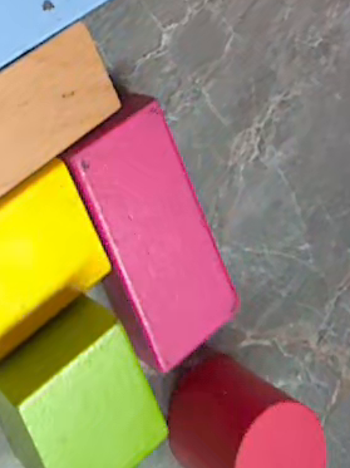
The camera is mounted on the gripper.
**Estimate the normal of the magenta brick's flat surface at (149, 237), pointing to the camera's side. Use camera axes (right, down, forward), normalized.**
[0.54, 0.21, -0.82]

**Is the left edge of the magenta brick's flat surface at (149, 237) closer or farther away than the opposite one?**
Closer.

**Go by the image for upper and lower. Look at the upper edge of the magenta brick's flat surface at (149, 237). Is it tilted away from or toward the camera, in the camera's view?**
Toward.

